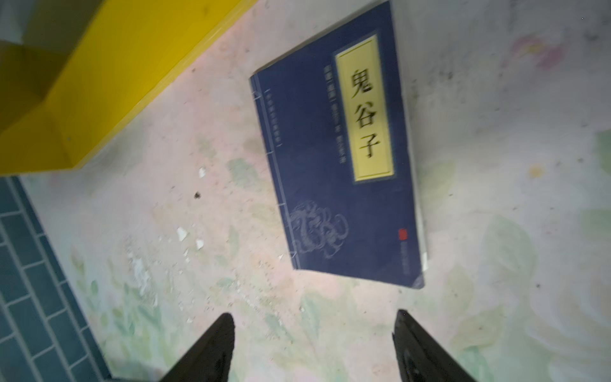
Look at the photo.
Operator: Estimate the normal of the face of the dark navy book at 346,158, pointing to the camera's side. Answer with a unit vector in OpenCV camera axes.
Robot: [-0.48, 0.20, -0.85]
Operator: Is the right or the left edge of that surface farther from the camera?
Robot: left
